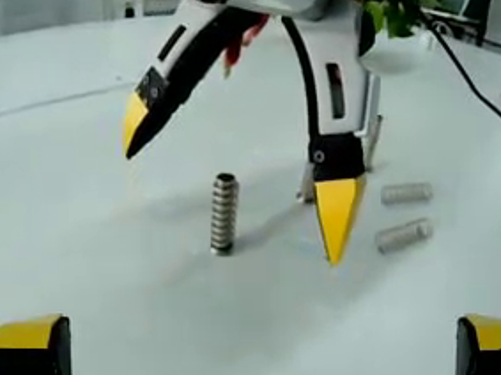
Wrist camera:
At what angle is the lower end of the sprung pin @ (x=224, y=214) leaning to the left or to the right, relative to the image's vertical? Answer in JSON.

{"direction": "left", "degrees": 4}

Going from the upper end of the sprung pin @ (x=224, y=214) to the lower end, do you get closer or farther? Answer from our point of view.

farther

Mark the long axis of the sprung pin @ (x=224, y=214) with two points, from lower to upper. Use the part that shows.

(x=221, y=254) and (x=227, y=174)

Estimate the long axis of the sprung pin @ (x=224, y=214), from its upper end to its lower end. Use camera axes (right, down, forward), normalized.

(-0.09, 0.83, 0.55)

